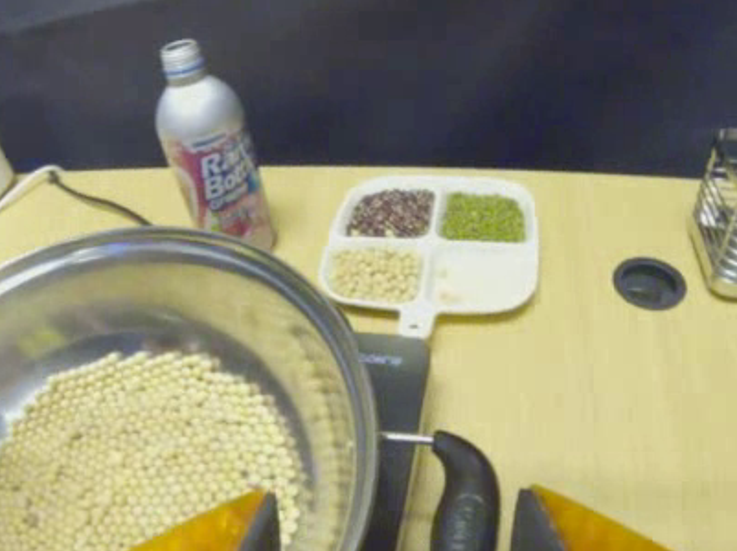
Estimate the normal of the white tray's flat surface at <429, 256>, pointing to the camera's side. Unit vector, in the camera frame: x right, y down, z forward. [-0.16, -0.71, -0.69]
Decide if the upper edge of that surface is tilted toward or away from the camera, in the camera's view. away from the camera
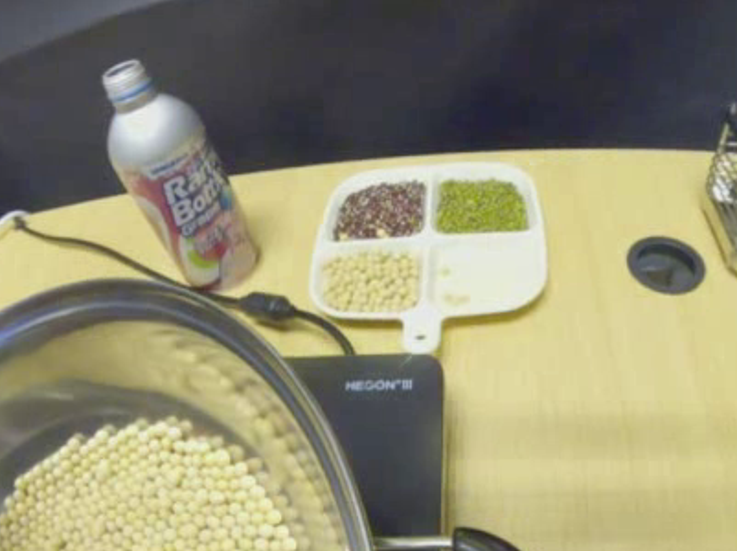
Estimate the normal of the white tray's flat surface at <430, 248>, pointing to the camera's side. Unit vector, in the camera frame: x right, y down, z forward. [-0.23, -0.67, -0.70]
